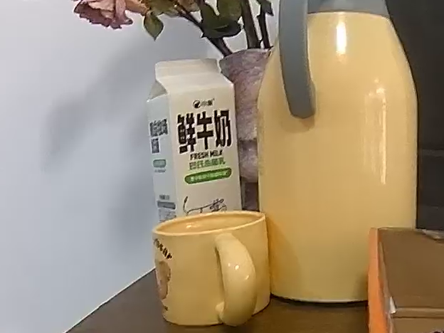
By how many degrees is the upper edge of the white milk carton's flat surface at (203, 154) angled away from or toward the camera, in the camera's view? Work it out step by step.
Normal (right, down, forward): [0.41, 0.00, -0.91]
Result: 2 degrees away

